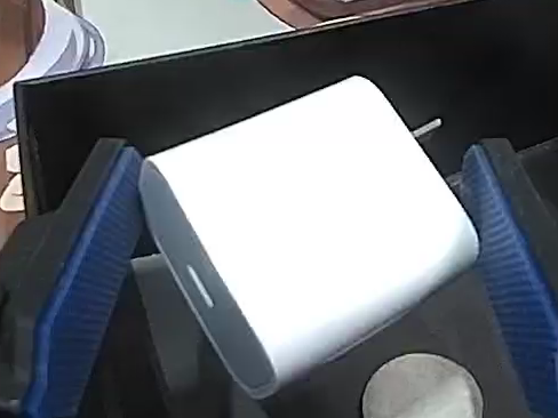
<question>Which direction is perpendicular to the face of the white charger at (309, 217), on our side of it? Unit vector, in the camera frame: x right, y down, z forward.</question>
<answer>[0.20, -0.30, -0.93]</answer>
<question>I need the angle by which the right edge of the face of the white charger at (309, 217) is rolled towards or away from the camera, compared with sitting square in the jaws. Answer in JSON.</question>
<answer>{"direction": "away", "degrees": 12}</answer>
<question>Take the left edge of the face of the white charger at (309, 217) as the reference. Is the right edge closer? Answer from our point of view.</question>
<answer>no</answer>
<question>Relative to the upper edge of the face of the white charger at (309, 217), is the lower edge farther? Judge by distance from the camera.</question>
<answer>no</answer>
